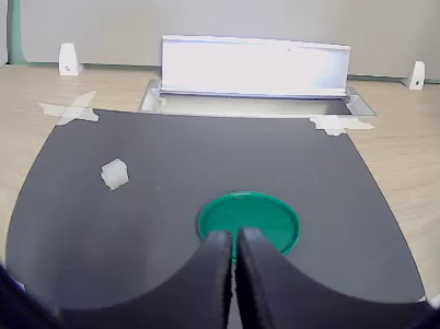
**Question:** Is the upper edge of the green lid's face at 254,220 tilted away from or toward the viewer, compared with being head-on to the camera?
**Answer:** away from the viewer

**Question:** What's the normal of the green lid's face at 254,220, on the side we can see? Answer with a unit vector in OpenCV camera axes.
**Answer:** (0.02, -0.76, -0.65)

